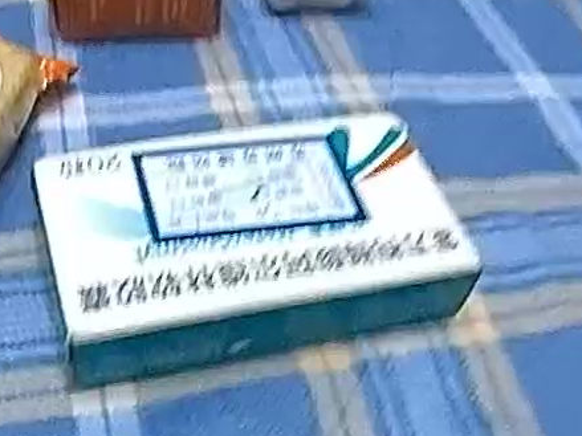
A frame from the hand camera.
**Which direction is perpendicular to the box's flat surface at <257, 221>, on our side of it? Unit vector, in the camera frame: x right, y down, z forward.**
(0.17, -0.66, -0.73)

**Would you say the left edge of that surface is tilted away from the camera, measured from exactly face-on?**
Nope.

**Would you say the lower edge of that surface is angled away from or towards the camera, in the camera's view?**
Towards.

